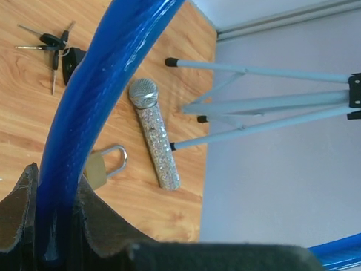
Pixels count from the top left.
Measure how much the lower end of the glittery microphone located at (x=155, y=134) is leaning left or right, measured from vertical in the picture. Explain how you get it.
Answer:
Ends: lower (x=172, y=190); upper (x=138, y=79)
Result: 17° right
